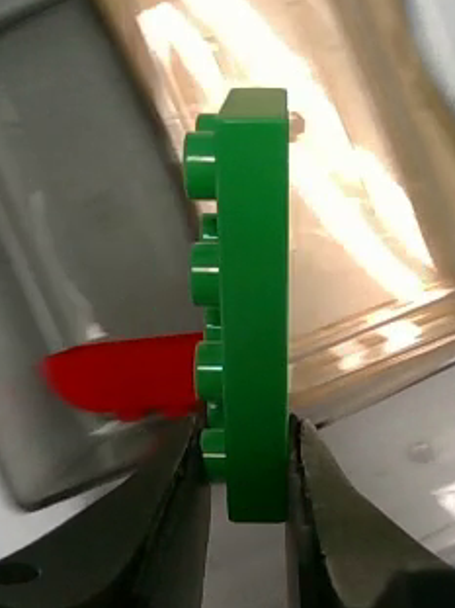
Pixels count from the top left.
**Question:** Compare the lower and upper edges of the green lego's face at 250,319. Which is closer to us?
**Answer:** The upper edge.

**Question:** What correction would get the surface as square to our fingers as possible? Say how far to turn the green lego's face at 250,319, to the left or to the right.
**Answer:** Turn it to the right by 1°.

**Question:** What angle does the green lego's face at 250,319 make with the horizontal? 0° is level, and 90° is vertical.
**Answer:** 19°.

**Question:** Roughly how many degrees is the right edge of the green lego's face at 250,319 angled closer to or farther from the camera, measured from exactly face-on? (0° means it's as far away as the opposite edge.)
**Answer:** Closer to the camera by 3°.

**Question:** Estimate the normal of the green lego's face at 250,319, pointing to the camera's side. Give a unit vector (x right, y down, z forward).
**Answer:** (-0.08, 0.38, -0.92)

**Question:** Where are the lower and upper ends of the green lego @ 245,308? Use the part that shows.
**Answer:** 251,522 and 238,88

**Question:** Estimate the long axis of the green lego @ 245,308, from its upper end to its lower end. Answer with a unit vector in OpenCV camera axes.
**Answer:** (0.04, 0.93, 0.37)

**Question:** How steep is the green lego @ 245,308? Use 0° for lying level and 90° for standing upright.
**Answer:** 19°.

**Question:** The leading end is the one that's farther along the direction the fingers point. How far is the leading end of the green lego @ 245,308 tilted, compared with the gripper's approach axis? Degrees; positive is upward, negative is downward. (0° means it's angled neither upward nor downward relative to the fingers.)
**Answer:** 65

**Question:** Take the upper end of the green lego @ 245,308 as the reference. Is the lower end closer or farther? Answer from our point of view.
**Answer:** Farther.

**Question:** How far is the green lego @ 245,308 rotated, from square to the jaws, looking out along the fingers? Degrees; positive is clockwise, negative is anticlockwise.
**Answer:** -1

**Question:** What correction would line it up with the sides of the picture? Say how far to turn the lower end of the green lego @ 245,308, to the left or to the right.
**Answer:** Turn it to the left by 2°.

